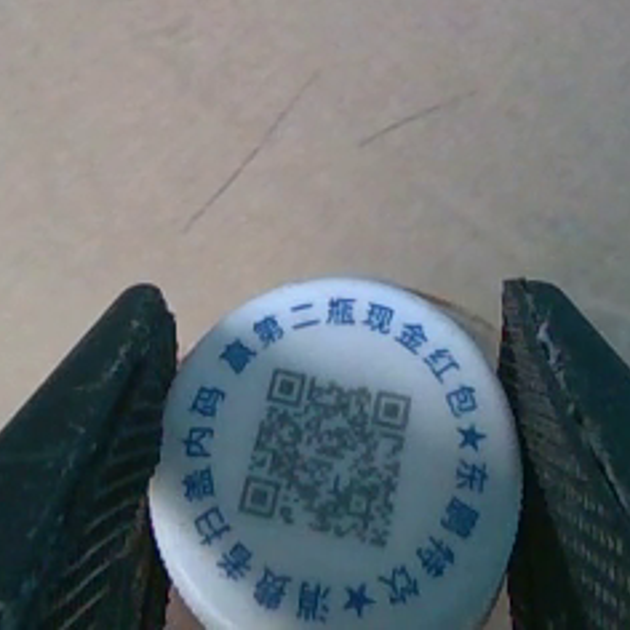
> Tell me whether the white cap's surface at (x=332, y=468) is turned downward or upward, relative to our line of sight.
upward
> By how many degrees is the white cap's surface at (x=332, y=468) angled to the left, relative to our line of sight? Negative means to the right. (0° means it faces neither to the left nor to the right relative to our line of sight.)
4
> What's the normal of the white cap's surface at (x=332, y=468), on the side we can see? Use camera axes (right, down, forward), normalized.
[-0.07, -0.37, -0.93]
